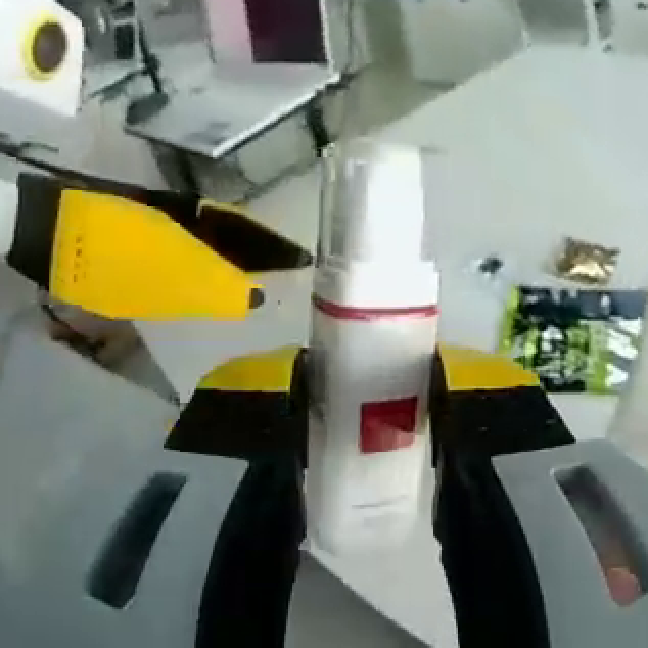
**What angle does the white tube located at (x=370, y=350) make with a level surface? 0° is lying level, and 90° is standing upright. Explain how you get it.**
Ends: upper (x=370, y=142); lower (x=369, y=554)
Axis, lower to upper (right, down, forward): [0.00, -0.97, -0.24]
Up: [-0.24, -0.66, -0.71]
Result: 54 degrees

